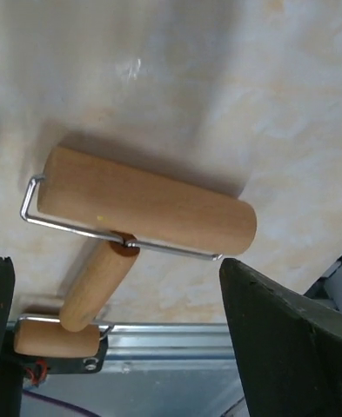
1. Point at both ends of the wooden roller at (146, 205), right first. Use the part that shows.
(254, 234) and (41, 178)
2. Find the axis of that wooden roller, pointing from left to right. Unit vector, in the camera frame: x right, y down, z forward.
(0.87, 0.23, 0.43)
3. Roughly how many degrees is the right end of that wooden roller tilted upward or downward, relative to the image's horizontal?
15° downward
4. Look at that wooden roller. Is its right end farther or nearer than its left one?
farther
